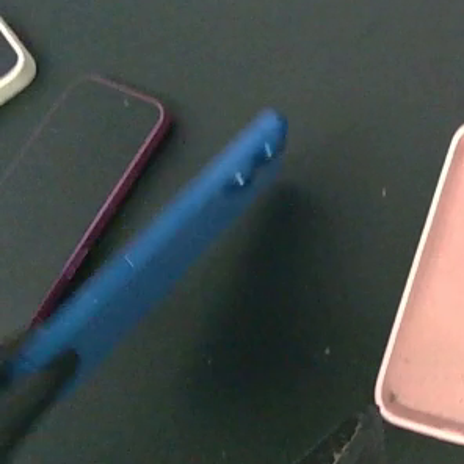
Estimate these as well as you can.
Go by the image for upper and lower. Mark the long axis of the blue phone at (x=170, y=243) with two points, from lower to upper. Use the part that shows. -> (x=30, y=388) and (x=287, y=121)
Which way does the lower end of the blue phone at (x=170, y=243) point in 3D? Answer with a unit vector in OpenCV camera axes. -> [-0.61, 0.73, -0.32]
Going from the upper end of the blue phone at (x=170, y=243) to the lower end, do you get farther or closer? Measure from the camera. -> closer
